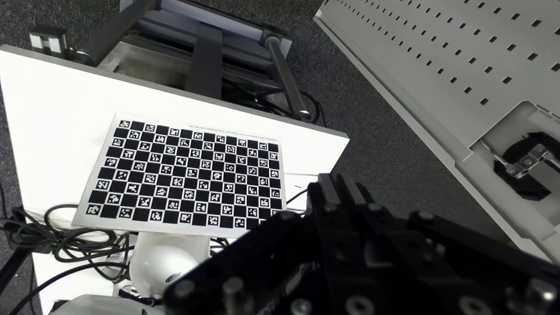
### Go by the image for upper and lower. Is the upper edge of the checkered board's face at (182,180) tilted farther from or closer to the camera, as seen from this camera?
farther

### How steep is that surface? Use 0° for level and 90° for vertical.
75°

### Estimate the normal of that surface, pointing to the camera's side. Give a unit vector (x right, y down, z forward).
x=0.30, y=-0.60, z=-0.74

